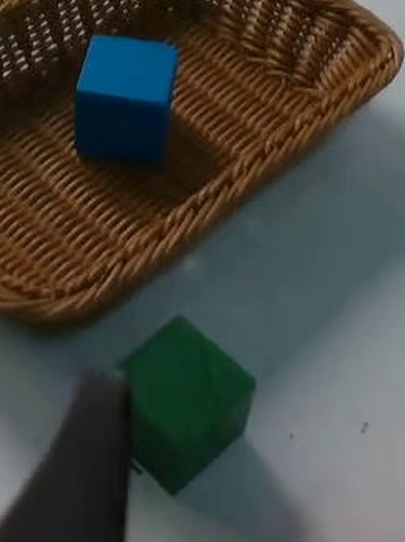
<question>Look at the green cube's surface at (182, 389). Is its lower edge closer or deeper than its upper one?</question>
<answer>Closer.</answer>
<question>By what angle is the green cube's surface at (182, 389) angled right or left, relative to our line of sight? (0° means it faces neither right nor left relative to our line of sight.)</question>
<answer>Right by 7°.</answer>
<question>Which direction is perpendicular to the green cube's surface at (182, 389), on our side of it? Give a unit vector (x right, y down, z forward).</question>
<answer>[0.13, -0.58, -0.80]</answer>
